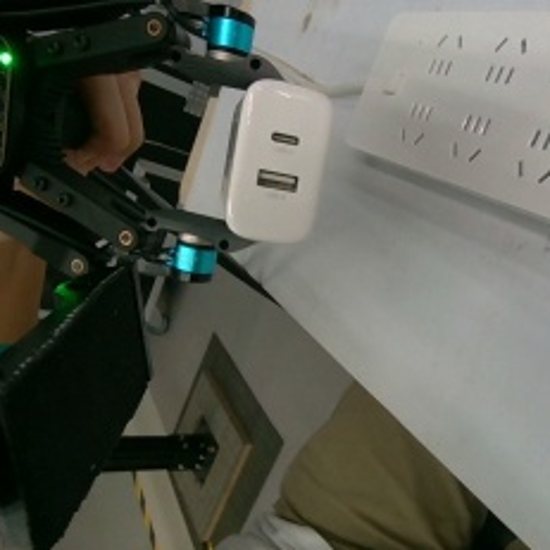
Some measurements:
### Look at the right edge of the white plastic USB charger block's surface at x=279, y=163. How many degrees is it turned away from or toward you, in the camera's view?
3° away from me.

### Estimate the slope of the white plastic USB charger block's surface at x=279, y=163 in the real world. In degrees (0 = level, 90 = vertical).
64°.

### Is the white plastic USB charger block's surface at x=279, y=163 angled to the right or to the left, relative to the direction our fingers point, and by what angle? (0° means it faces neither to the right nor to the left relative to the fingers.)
7° to the right.

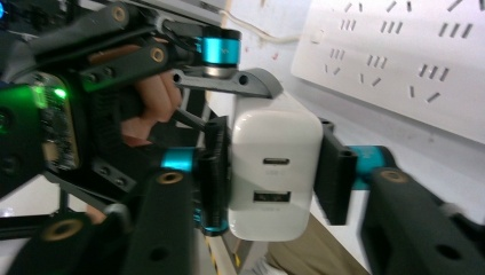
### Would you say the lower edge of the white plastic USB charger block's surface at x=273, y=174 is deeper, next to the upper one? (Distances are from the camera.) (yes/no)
Yes.

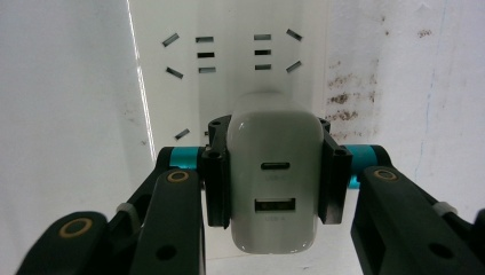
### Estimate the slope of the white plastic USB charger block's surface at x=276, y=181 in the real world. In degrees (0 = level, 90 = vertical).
8°.

